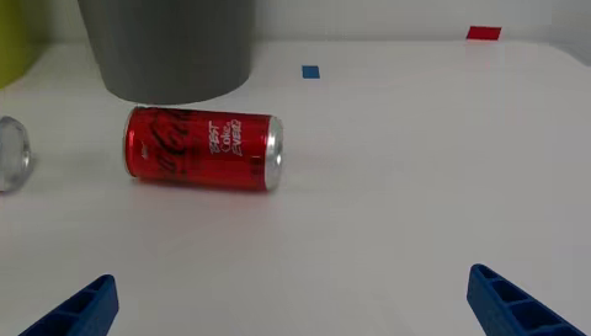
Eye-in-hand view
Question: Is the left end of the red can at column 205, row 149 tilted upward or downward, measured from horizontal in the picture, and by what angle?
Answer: 8 degrees upward

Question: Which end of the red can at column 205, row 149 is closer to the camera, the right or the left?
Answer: The right end

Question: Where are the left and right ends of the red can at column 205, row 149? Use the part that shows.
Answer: column 124, row 138 and column 282, row 160

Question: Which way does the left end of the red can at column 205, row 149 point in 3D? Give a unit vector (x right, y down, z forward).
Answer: (-0.99, -0.13, 0.08)

